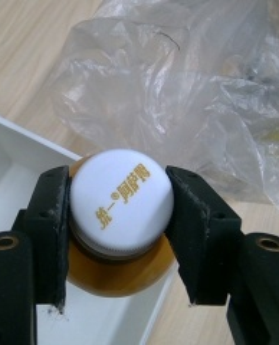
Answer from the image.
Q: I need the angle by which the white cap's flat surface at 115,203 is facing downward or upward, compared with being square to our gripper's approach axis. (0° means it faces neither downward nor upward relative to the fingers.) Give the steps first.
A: Normal (right, down, forward): x=0.16, y=-0.33, z=-0.93
Fingers: x=-0.15, y=-0.30, z=0.94
Result: 37° up.
